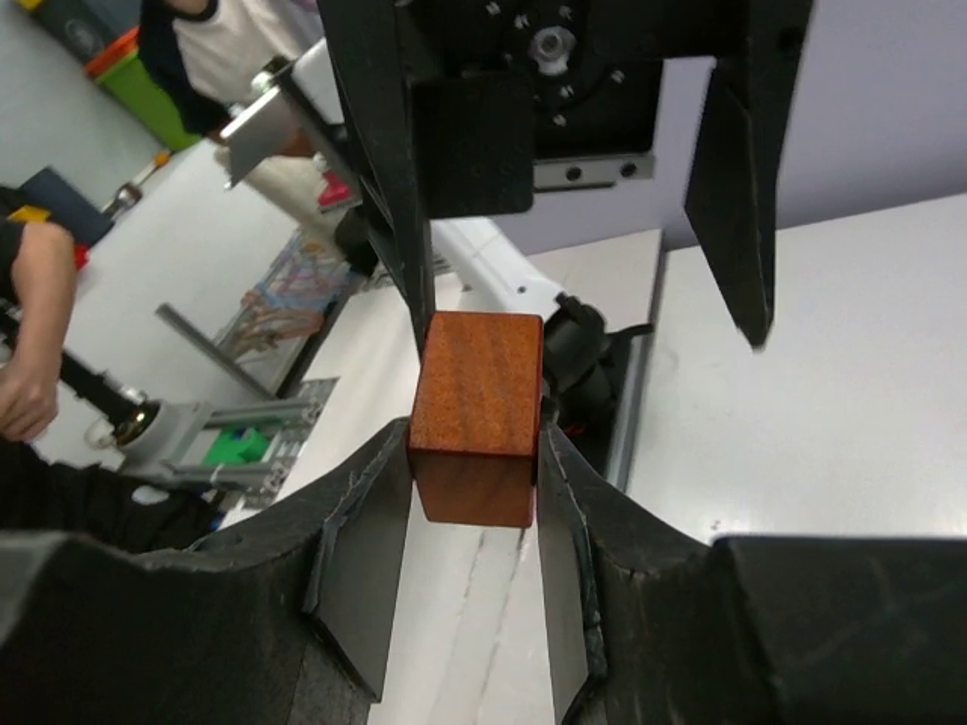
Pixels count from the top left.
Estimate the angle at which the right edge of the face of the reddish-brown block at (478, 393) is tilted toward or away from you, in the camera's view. 3° toward me
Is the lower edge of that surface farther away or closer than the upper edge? closer
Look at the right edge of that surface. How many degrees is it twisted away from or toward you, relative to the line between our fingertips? 0°
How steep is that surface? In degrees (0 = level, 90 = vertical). 27°
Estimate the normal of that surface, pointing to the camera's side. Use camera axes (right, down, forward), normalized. x=-0.03, y=-0.60, z=-0.80
